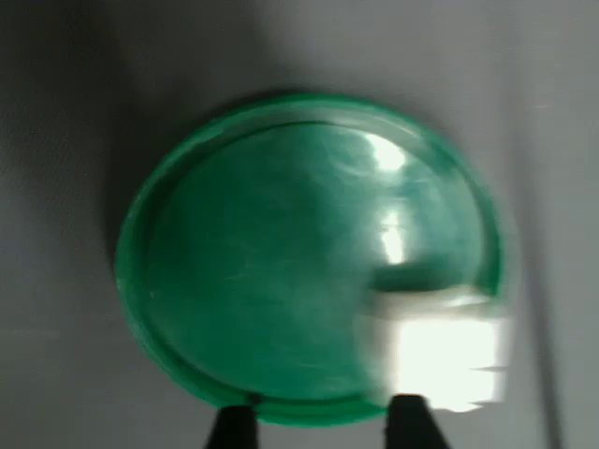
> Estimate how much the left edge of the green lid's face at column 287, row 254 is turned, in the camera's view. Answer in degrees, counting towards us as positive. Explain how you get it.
Normal (right, down, forward): x=0.04, y=0.42, z=-0.91
Result: 1
